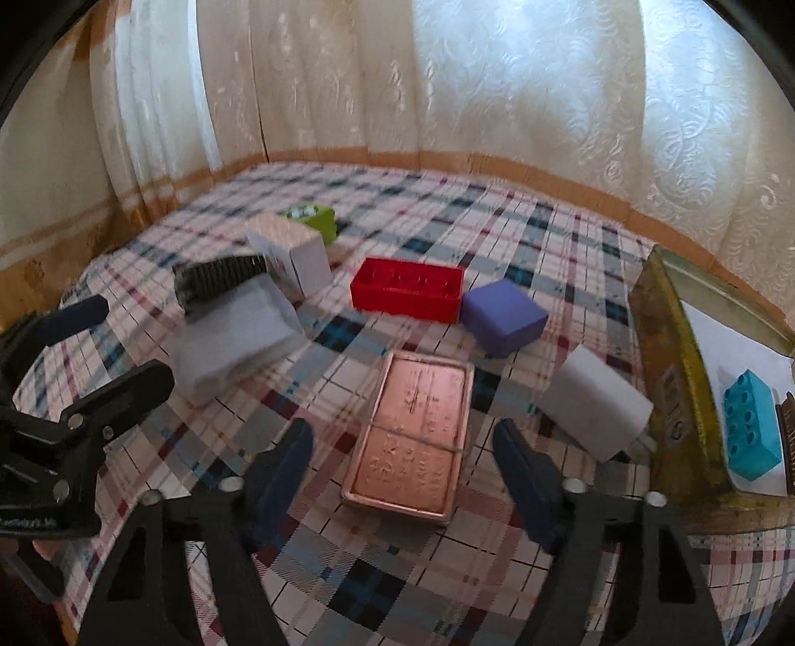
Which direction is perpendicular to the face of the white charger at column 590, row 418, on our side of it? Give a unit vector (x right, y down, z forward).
x=-0.79, y=0.43, z=-0.44

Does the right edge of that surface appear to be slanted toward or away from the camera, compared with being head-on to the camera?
Toward the camera.

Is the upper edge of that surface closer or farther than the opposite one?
Closer.

